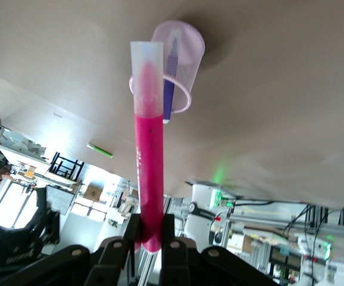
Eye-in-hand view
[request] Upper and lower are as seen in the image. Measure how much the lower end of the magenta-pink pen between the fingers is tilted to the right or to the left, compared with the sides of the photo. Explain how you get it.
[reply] Ends: lower column 153, row 252; upper column 147, row 41
Result: to the right by 2°
